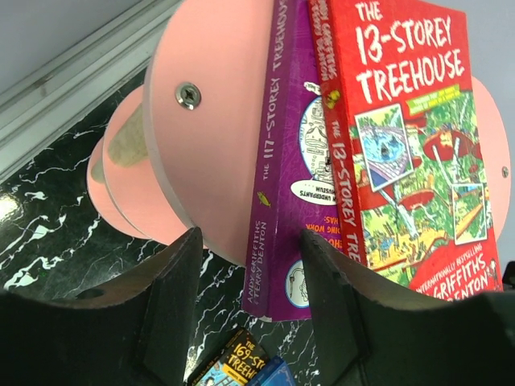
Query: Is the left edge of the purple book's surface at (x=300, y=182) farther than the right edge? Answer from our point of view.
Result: no
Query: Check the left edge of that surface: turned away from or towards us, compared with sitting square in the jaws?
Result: towards
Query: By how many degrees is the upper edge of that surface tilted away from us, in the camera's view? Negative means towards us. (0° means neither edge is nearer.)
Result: 6
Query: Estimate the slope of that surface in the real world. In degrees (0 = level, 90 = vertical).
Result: 5°
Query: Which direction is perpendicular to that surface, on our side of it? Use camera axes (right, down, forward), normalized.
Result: (0.46, -0.06, -0.88)
